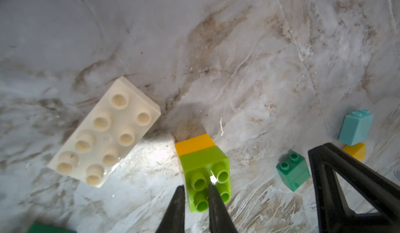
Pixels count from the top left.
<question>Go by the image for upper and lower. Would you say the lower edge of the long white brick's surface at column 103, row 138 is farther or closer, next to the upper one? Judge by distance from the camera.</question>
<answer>farther</answer>
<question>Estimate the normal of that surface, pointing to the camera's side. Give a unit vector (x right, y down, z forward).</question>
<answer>x=0.32, y=0.36, z=-0.88</answer>
